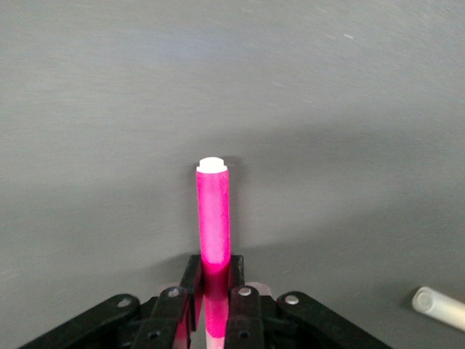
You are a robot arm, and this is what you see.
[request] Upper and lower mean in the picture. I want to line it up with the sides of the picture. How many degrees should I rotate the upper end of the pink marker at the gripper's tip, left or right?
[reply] turn it right by 1 deg
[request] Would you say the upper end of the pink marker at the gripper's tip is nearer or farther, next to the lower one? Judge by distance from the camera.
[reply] nearer
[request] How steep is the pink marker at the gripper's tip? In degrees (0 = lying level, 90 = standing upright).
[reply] 3 deg
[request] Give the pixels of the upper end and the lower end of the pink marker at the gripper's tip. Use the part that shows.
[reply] (213, 157) and (217, 348)
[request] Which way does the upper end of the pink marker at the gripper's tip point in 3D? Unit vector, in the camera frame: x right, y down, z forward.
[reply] x=-0.01, y=-0.99, z=-0.16
